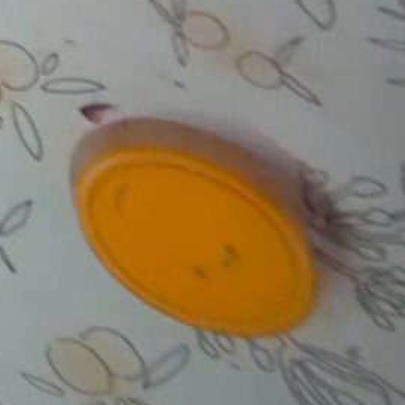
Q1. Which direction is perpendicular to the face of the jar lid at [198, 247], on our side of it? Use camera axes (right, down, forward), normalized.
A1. x=-0.03, y=0.48, z=-0.88

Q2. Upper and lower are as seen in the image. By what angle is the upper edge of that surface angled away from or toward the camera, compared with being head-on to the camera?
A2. 30° toward the camera.

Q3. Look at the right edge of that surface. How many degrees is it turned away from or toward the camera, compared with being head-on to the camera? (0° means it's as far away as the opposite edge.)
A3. 3° toward the camera.

